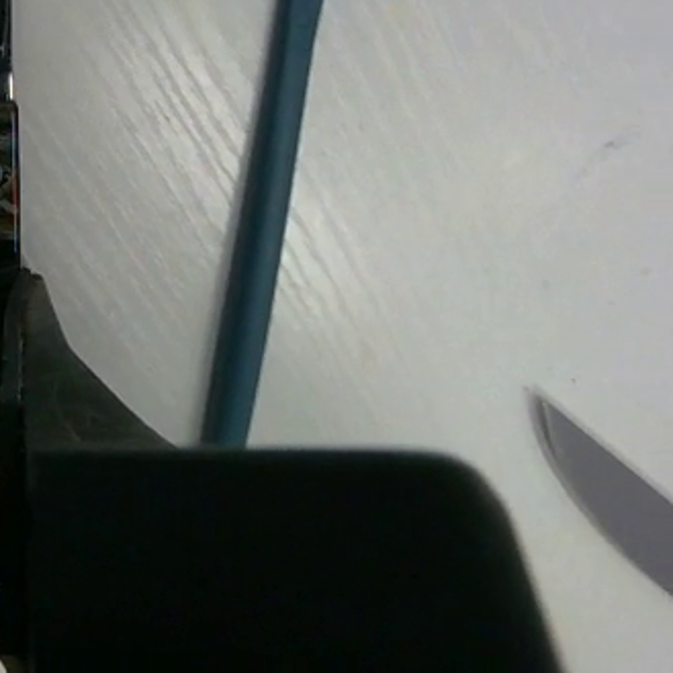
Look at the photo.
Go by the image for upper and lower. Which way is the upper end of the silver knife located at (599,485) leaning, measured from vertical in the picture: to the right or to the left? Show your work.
Ends: upper (537,392); lower (672,592)
Result: Left.
